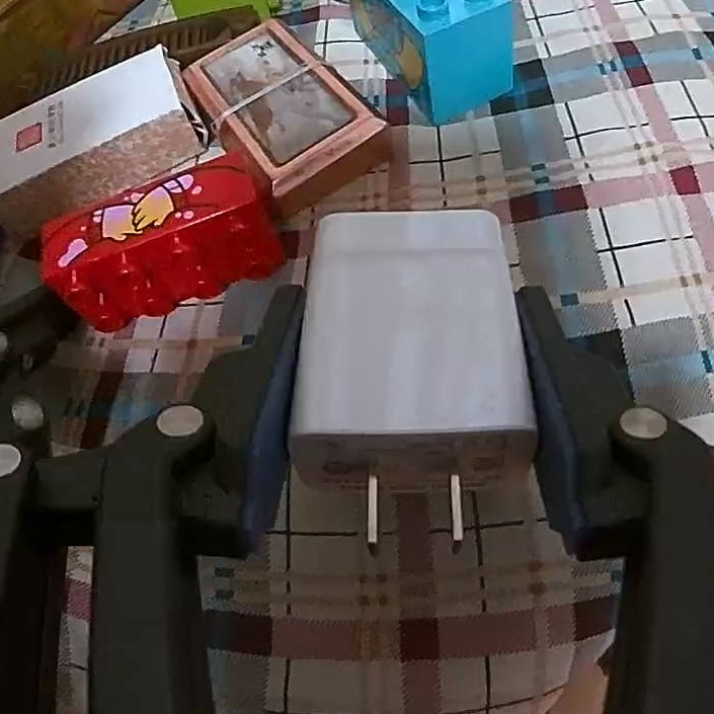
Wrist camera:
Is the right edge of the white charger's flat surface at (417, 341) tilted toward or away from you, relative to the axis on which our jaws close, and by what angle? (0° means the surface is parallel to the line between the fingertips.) 0 degrees
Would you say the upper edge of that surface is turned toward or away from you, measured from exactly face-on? away
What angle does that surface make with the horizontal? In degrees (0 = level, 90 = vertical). 14 degrees
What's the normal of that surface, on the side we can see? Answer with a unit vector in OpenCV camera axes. (-0.06, -0.58, -0.81)
